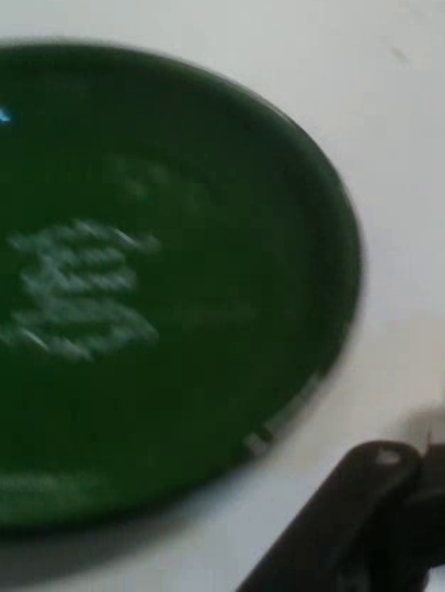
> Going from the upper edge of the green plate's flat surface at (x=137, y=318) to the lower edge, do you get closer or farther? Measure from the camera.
Closer.
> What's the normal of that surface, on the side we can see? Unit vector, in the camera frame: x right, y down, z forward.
x=0.05, y=-0.54, z=-0.84
